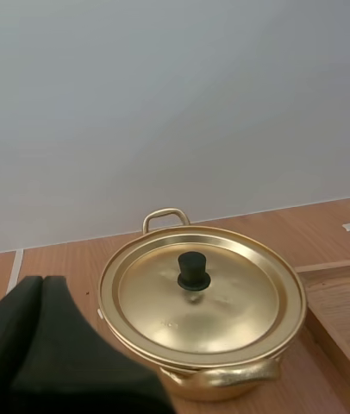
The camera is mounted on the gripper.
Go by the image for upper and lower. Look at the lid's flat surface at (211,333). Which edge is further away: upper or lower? the upper edge
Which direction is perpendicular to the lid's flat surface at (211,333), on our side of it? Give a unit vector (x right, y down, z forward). [-0.07, -0.86, -0.50]
